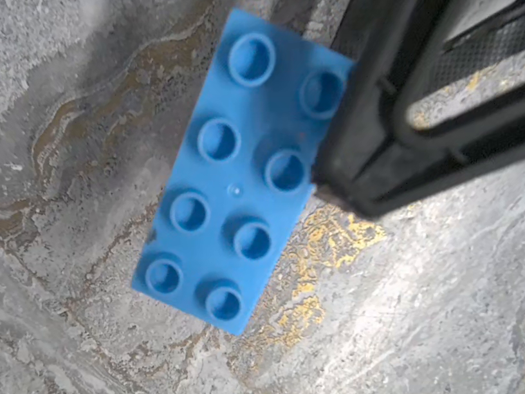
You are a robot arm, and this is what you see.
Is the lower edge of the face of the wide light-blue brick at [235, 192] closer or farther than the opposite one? Farther.
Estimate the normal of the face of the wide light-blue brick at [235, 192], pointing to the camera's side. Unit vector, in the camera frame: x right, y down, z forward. (0.03, 0.15, -0.99)
